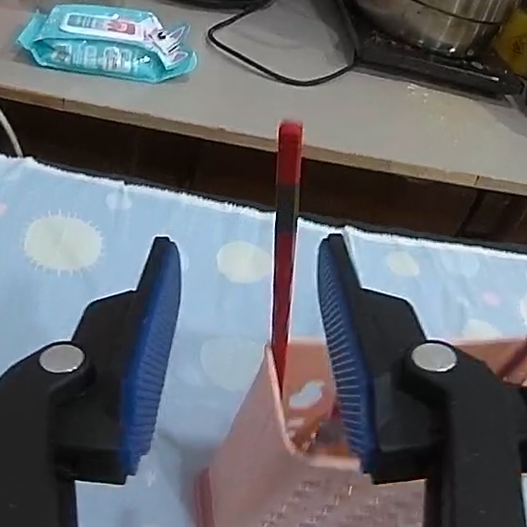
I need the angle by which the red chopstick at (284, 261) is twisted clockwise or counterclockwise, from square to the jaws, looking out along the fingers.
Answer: 0 degrees
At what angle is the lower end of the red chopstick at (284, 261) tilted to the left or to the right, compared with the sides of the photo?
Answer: Left by 3 degrees
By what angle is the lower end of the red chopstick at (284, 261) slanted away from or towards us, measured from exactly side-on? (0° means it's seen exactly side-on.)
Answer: Away by 40 degrees
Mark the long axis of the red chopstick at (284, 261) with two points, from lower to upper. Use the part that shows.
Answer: (275, 400) and (290, 121)
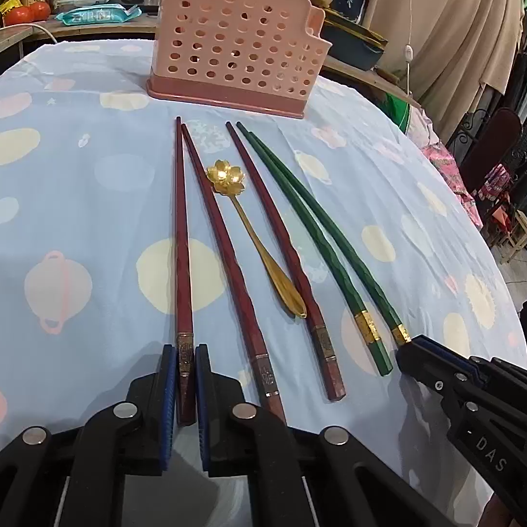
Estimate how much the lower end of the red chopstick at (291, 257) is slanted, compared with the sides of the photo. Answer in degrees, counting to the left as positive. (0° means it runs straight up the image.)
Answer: -22
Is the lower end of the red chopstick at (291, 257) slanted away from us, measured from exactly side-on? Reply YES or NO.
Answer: NO
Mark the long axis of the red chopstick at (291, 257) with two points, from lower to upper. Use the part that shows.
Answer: (338, 399) and (227, 122)
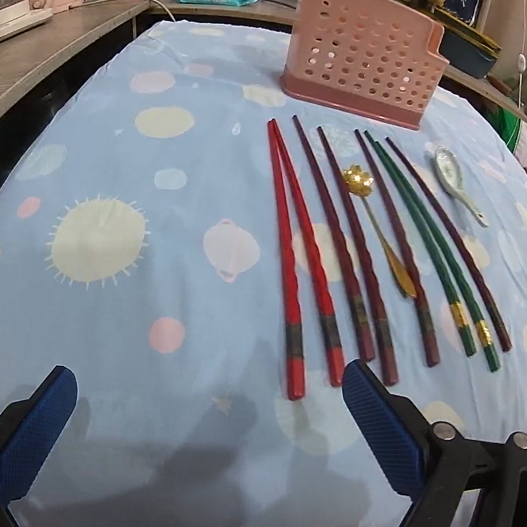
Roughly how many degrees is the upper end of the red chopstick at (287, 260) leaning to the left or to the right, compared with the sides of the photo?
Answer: Left by 6 degrees
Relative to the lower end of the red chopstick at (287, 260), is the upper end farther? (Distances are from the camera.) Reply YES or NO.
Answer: YES
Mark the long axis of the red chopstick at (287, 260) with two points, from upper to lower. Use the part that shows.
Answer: (268, 121) and (296, 400)
